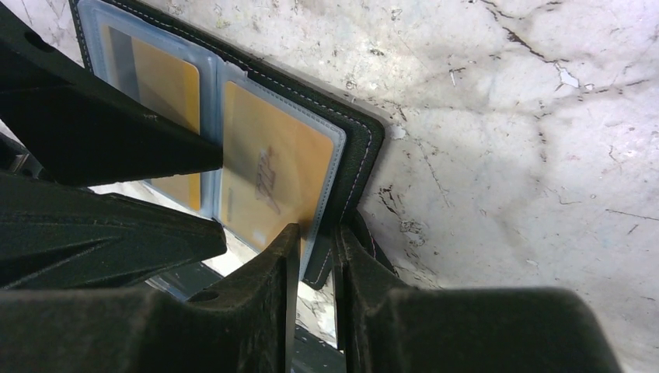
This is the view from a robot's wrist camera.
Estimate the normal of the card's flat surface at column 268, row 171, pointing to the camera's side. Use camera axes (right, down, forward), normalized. [-0.53, 0.45, -0.72]
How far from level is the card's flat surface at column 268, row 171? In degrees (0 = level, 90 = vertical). 4 deg
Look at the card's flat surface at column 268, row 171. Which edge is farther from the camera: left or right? left
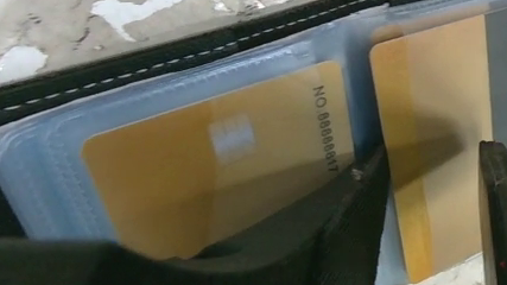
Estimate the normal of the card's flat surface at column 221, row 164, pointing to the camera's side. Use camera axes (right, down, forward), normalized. [0.32, 0.36, -0.88]
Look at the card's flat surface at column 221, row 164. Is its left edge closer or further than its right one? closer
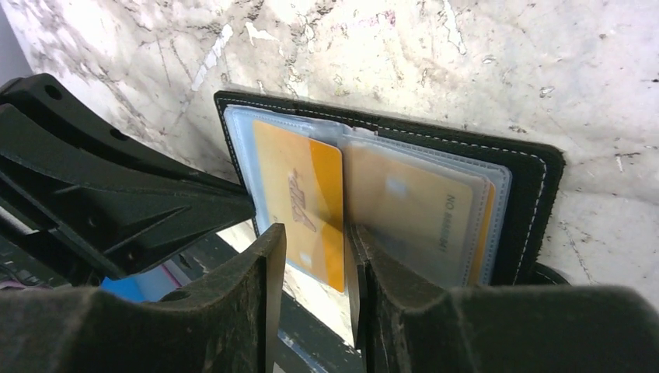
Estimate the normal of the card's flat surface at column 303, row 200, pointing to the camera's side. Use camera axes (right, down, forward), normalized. [-0.63, 0.42, -0.65]
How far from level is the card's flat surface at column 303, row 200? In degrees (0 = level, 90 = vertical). 1 deg
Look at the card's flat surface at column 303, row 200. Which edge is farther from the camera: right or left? left
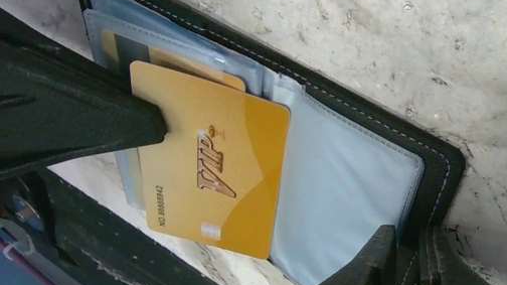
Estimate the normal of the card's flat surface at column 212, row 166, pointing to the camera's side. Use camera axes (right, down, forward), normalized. [-0.40, 0.49, -0.77]
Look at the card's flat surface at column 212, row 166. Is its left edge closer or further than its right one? further
